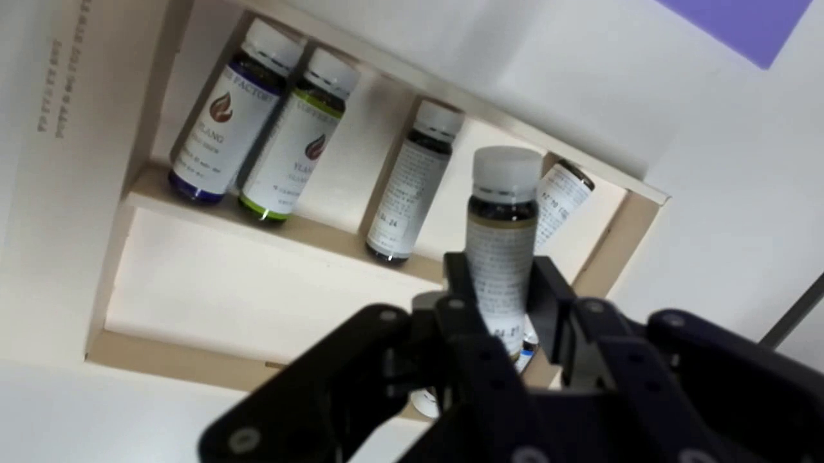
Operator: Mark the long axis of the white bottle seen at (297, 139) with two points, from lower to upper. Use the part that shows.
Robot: (258, 219) and (338, 57)
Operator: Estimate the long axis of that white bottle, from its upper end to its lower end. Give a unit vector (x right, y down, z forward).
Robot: x=-0.49, y=0.84, z=0.22
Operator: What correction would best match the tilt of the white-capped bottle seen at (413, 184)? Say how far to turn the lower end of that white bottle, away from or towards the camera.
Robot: turn it 1° away from the camera
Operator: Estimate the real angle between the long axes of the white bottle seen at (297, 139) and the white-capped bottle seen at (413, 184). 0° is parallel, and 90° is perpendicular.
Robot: 8°
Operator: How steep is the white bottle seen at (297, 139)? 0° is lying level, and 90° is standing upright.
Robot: 1°
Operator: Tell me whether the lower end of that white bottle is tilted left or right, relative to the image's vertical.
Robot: left
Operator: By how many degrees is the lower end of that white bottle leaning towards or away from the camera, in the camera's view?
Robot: 10° away from the camera
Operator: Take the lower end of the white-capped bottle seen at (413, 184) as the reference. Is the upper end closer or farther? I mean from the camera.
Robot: closer
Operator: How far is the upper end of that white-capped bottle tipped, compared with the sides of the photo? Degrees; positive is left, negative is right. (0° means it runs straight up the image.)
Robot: -22
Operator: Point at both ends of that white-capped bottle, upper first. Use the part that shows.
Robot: (444, 105) and (383, 260)
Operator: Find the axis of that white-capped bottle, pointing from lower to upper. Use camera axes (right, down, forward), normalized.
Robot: x=0.36, y=-0.89, z=-0.27
